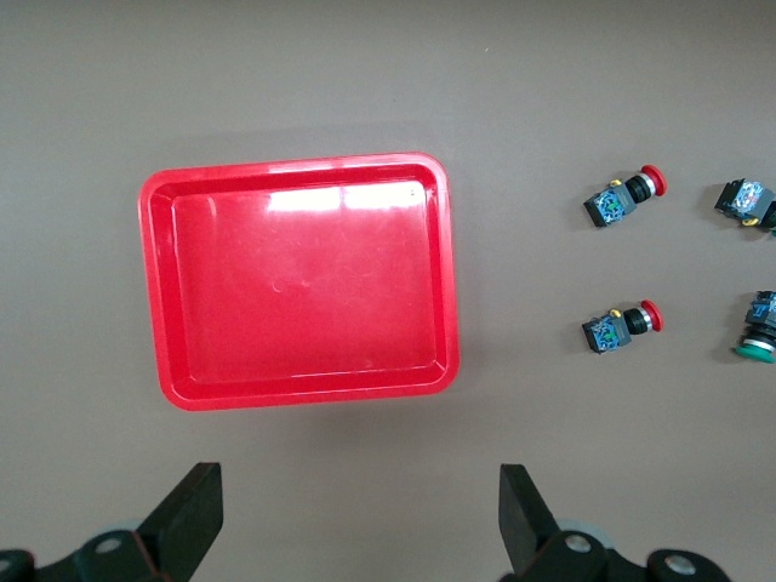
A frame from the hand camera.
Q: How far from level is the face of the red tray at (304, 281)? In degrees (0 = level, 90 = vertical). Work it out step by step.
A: Normal (right, down, forward): (0.01, 0.09, -1.00)
Up: (0.01, 0.09, -1.00)
Result: 0 deg
